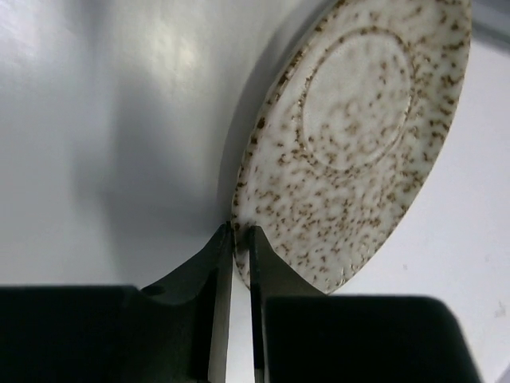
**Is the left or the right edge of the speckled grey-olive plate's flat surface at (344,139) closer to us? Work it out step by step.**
Normal (right, down, forward): x=0.39, y=0.42, z=-0.82
Result: The left edge

